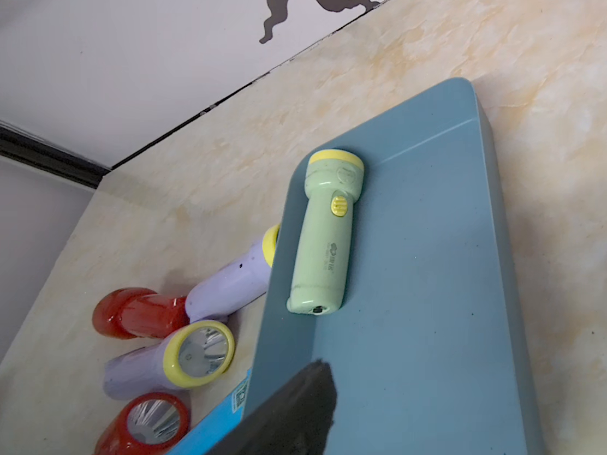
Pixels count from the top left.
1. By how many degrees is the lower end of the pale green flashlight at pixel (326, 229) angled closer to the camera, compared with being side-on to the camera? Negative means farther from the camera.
21
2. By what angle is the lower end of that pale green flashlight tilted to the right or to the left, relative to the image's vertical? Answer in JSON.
{"direction": "left", "degrees": 8}
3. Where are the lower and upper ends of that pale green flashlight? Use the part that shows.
(315, 314) and (337, 149)
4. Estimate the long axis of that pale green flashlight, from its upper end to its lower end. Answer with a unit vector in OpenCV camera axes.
x=-0.12, y=0.93, z=-0.35
